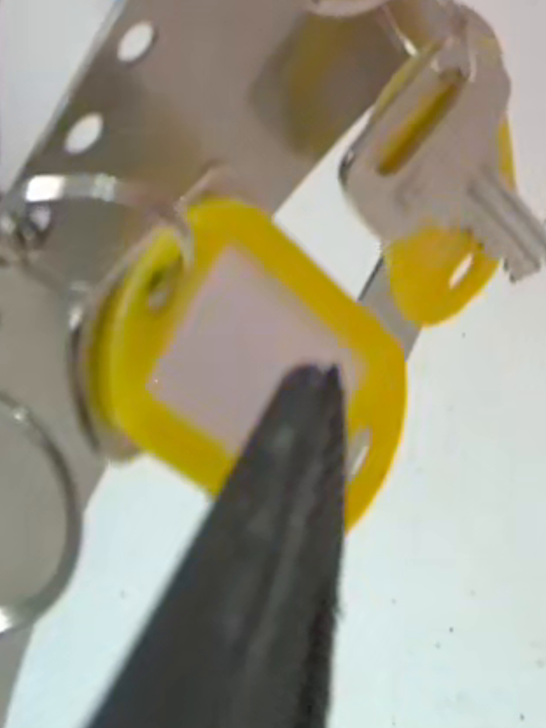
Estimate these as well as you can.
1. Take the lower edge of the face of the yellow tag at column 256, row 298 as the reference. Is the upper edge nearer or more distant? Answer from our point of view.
nearer
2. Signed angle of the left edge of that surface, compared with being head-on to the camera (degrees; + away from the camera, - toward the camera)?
-31
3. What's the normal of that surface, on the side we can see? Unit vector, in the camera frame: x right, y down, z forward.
x=0.51, y=0.30, z=-0.81
